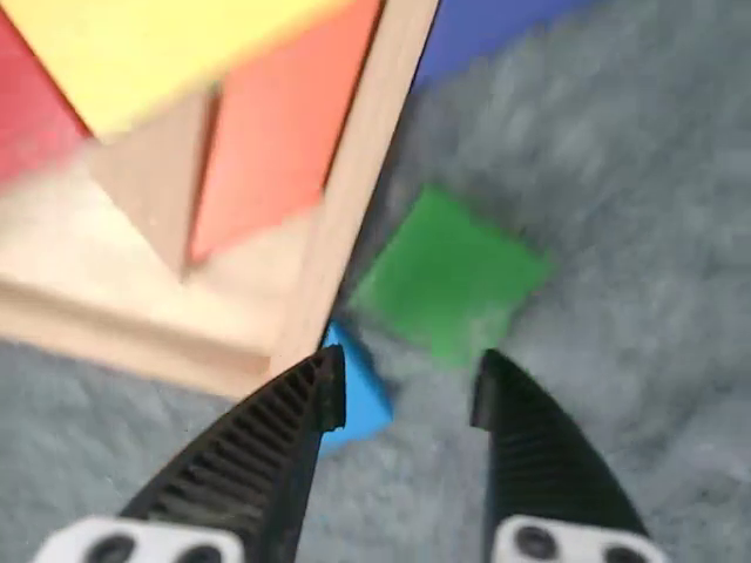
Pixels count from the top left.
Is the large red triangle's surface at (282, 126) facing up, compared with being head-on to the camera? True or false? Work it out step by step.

Normal (right, down, forward): x=0.00, y=0.42, z=-0.91
Result: false

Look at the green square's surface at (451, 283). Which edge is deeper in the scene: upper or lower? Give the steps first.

Normal (right, down, forward): x=-0.05, y=0.48, z=-0.87
Result: the lower edge

